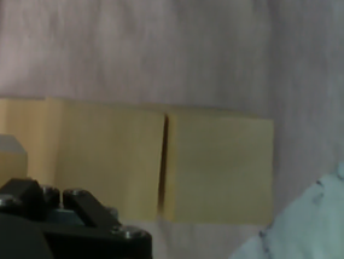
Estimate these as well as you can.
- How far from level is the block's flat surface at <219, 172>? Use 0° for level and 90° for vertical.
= 2°
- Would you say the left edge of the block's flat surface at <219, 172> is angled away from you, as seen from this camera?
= no
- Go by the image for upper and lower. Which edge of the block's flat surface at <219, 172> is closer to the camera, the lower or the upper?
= upper
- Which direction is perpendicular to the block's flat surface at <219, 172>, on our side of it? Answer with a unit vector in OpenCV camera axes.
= x=0.42, y=0.11, z=-0.90
